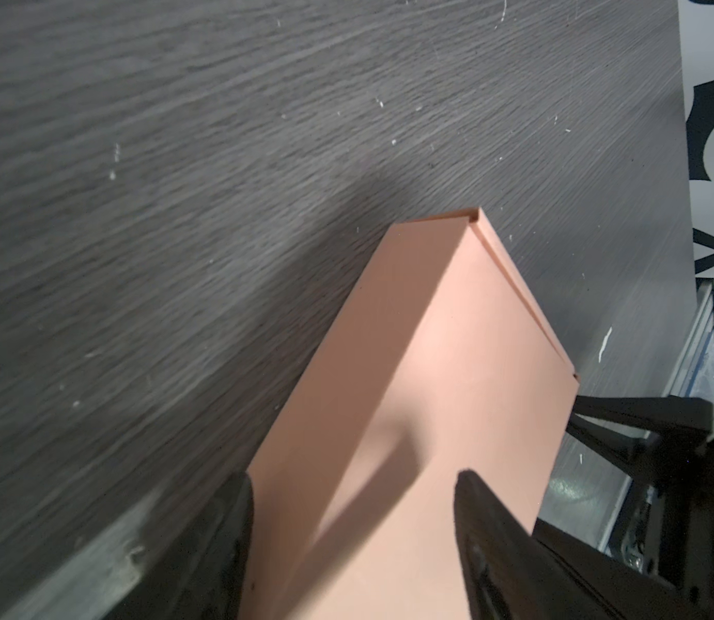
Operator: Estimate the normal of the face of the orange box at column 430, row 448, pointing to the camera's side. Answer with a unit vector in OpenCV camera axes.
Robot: [0.59, 0.07, -0.81]
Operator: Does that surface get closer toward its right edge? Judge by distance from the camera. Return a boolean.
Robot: False
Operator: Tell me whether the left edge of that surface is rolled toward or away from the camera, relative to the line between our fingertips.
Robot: Toward the camera.
